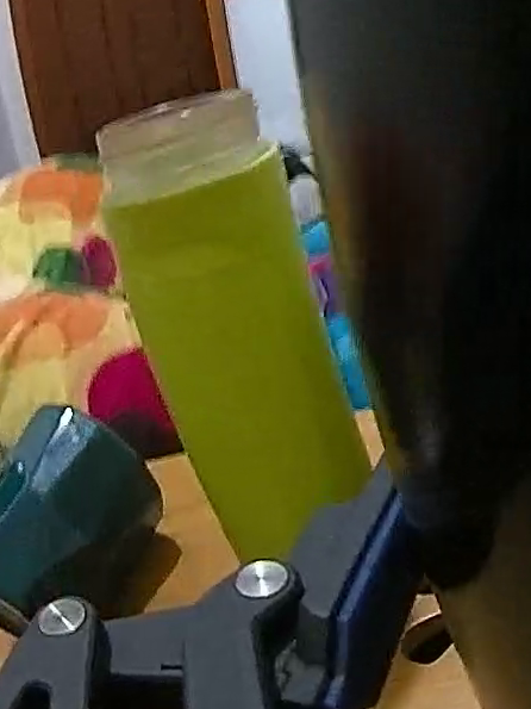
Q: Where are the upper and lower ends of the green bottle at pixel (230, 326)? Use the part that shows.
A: (167, 103) and (319, 541)
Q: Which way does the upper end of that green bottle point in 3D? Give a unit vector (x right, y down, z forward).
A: [-0.31, -0.87, -0.38]
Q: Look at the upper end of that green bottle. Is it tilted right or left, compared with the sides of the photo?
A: left
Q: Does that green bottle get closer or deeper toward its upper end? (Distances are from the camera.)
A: closer
